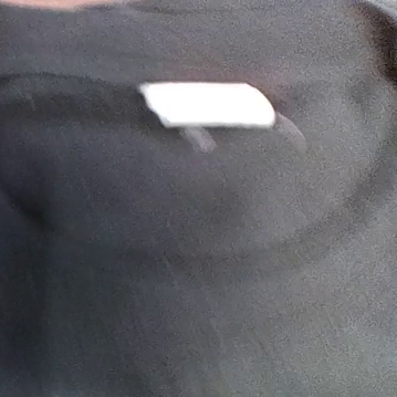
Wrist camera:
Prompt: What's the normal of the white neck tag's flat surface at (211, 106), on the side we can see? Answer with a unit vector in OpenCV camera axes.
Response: x=0.21, y=-0.11, z=-0.97

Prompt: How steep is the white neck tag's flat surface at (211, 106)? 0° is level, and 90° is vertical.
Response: 1°.

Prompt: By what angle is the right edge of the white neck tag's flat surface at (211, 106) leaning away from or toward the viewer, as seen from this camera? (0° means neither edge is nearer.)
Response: 15° away.

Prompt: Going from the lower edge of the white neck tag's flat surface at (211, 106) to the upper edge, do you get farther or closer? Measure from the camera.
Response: Farther.

